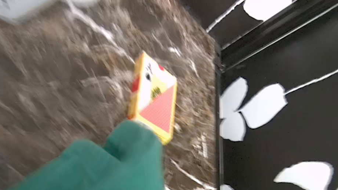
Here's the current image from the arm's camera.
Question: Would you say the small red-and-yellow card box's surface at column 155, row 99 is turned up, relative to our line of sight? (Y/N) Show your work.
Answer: Normal (right, down, forward): x=0.70, y=-0.38, z=-0.61
Result: Y

